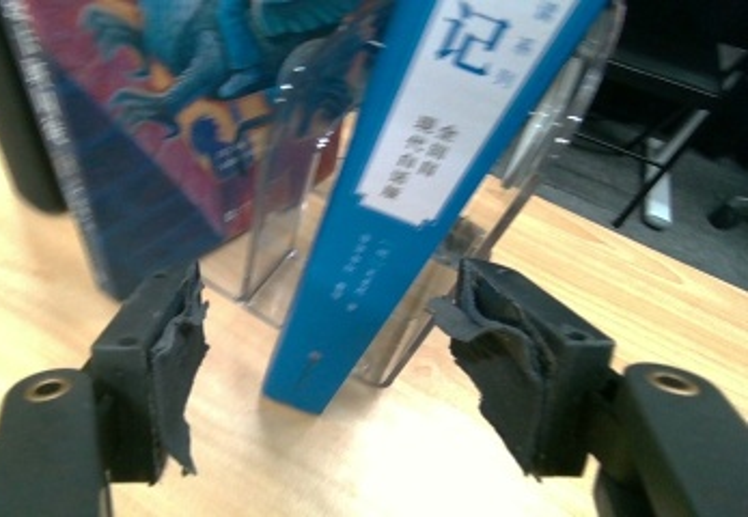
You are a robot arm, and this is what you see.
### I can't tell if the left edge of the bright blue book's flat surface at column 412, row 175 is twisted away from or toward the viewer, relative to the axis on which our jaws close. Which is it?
Away.

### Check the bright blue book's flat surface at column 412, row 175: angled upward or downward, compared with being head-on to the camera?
Down.

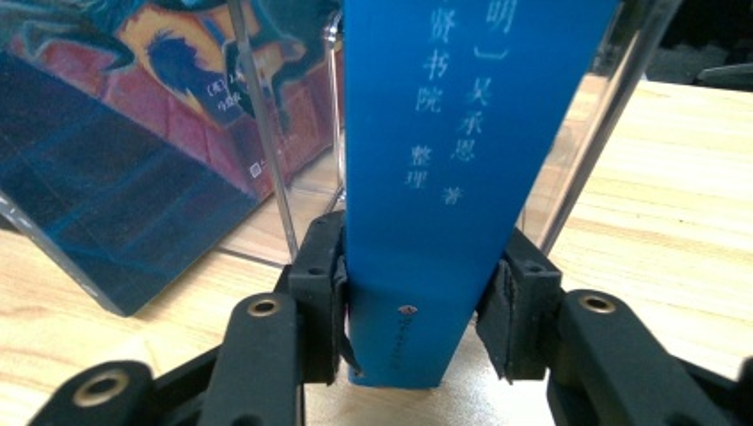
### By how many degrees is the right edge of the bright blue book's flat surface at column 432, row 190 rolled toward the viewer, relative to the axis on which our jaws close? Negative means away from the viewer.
2

